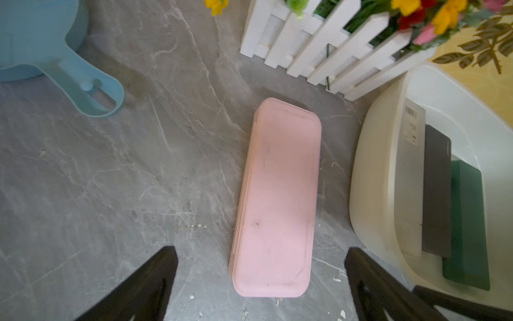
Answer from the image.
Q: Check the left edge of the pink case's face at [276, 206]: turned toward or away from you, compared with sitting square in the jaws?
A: toward
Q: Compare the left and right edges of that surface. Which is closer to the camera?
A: left
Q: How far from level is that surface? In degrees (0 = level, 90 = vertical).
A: 0 deg
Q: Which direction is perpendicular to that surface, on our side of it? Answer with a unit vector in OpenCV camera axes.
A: x=0.31, y=-0.15, z=-0.94
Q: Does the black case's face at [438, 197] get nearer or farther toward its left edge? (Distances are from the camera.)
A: nearer
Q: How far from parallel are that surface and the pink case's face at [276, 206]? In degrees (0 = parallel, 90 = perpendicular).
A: 3 deg
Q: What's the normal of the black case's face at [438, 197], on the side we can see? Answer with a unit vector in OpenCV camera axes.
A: x=0.27, y=-0.16, z=-0.95
